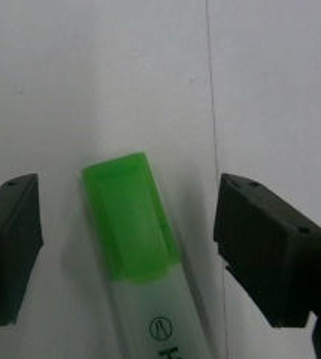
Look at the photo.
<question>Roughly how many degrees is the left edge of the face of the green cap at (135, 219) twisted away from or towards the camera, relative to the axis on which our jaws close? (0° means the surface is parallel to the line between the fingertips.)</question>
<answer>3° away.</answer>
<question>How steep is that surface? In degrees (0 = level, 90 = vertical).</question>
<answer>2°.</answer>
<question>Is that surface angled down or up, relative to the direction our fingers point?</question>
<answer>Up.</answer>
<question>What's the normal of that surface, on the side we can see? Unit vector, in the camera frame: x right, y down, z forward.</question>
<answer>[0.14, -0.15, -0.98]</answer>
